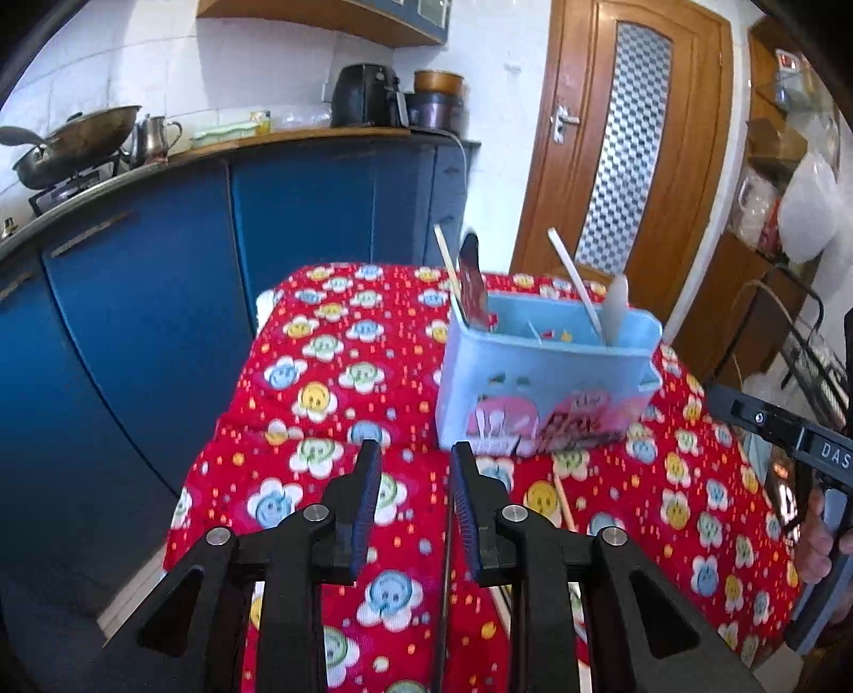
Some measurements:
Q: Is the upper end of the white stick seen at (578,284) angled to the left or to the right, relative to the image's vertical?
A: Left
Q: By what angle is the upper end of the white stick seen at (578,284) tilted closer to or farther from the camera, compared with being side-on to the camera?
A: 6 degrees closer
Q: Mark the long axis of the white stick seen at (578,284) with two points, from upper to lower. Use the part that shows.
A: (549,228) and (603,341)
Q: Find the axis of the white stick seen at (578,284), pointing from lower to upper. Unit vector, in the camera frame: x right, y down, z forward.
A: x=-0.47, y=-0.88, z=-0.06
